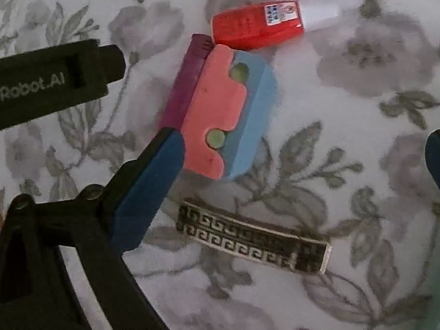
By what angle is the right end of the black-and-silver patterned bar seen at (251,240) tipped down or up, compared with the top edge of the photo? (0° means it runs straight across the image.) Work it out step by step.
Ends: right (328,260); left (177,212)
Result: Down by 18 deg.
